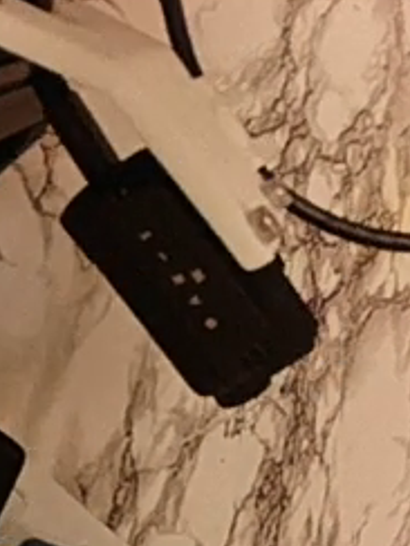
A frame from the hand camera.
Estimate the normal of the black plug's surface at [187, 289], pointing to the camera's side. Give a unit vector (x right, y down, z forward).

x=-0.16, y=0.34, z=-0.92

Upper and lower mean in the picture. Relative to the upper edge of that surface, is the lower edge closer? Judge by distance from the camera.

no

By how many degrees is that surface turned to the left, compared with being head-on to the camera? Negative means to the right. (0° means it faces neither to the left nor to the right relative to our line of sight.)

11

